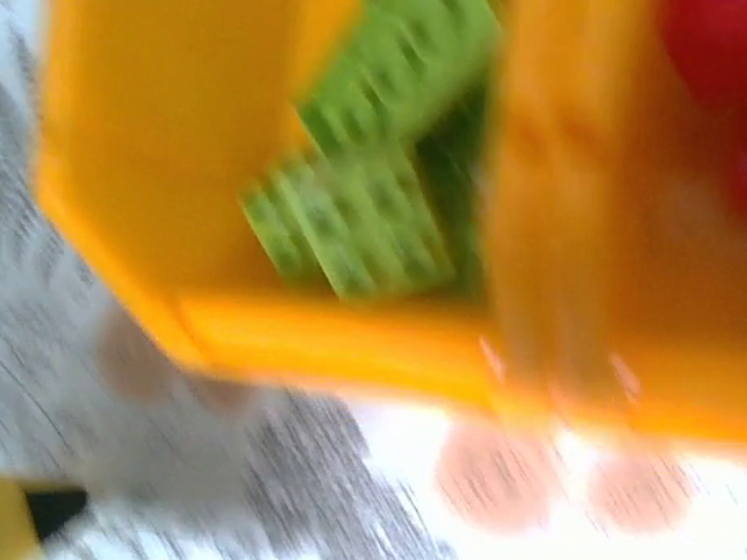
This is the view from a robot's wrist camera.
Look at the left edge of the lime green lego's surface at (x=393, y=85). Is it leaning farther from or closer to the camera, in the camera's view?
farther from the camera

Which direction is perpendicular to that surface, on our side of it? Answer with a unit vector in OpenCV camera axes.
x=-0.61, y=0.03, z=-0.79

